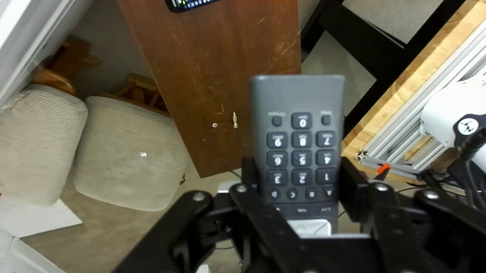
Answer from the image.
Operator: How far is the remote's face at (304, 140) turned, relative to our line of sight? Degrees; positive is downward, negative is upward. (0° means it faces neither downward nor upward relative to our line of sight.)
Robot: 13
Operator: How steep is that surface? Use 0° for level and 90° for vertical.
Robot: 32°
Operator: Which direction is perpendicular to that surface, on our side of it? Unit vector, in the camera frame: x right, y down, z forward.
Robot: [0.01, 0.20, -0.98]
